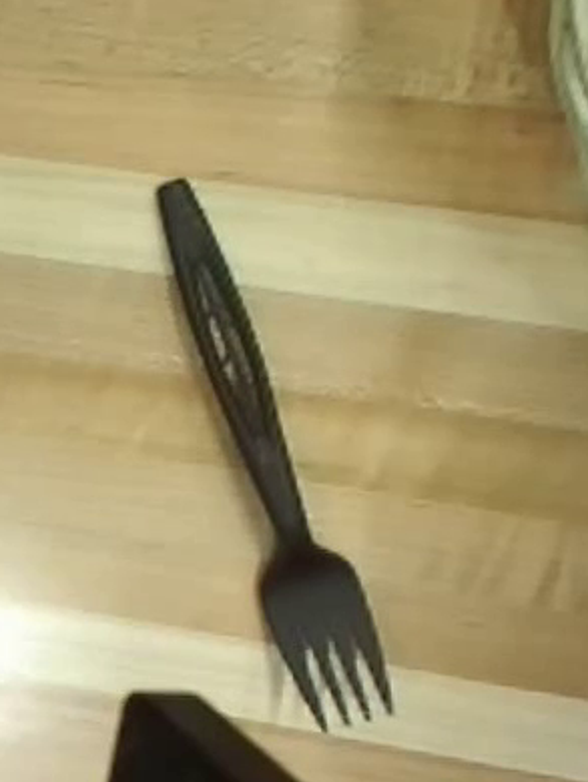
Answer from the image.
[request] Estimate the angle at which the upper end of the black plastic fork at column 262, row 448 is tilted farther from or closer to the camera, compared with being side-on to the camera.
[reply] Closer by 24°.
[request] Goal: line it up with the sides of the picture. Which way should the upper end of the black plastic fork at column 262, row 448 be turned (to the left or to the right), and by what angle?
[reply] Turn it right by 18°.
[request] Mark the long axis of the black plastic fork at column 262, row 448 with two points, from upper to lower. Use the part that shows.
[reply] column 173, row 180 and column 354, row 722
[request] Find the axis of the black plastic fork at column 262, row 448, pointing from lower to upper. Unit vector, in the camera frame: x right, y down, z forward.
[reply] [-0.27, -0.89, -0.36]
